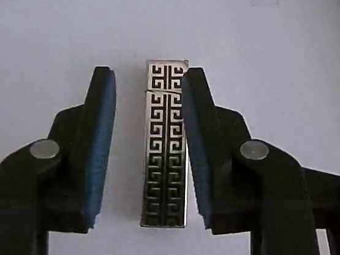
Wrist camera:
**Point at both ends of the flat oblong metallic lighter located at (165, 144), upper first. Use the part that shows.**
(164, 60) and (165, 228)

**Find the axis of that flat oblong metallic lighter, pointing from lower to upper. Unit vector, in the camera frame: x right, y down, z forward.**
(-0.01, -0.99, 0.12)

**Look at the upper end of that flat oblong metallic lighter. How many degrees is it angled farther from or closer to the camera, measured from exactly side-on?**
Farther from the camera by 5 degrees

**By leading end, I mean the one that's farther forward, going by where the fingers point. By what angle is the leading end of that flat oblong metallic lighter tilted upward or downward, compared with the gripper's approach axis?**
Upward by 46 degrees

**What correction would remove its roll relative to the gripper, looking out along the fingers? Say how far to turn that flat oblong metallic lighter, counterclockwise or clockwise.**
Turn it counterclockwise by 1 degree

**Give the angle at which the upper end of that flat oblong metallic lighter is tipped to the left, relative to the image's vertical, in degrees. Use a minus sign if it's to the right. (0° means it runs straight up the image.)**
0

